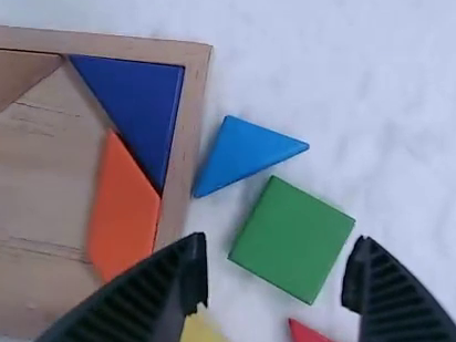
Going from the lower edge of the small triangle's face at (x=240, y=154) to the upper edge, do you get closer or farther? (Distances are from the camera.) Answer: Farther.
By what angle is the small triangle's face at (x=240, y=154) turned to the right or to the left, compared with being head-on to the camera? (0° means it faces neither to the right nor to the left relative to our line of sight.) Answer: To the left by 5 deg.
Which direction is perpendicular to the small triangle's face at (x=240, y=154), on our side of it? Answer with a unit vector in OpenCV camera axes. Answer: x=-0.11, y=-0.13, z=-0.99
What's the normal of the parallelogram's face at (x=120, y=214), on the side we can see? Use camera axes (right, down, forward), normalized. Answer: x=-0.07, y=-0.10, z=-0.99
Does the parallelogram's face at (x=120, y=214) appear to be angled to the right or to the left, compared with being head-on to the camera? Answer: To the left.
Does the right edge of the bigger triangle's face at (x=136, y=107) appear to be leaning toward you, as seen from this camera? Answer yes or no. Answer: Yes.
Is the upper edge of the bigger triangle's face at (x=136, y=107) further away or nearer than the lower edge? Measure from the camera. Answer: Further away.
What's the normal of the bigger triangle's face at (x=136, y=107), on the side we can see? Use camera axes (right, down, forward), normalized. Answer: x=-0.08, y=-0.11, z=-0.99
